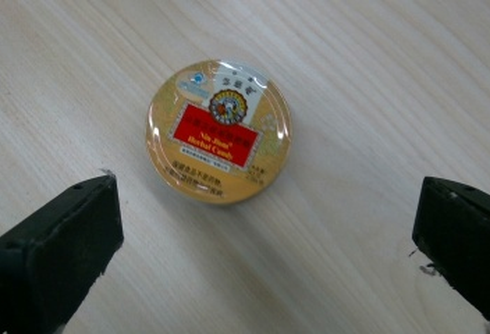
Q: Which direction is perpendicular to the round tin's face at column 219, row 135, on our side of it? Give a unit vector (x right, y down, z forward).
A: (0.03, -0.12, -0.99)
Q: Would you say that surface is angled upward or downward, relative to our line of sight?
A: Upward
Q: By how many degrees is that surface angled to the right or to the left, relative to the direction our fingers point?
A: 0°
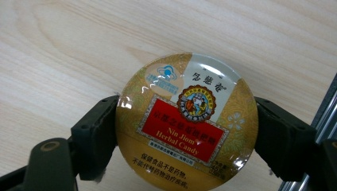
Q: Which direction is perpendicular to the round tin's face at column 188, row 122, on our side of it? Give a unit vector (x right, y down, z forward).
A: (-0.03, 0.08, -1.00)
